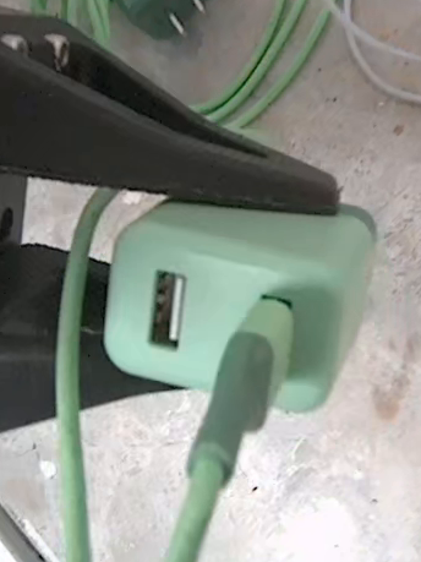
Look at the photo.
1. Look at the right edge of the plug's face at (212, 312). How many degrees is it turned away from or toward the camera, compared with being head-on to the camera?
22 deg toward the camera
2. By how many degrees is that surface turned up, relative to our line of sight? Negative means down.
-9
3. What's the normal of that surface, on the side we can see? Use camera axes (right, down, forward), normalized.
(-0.38, 0.11, -0.92)
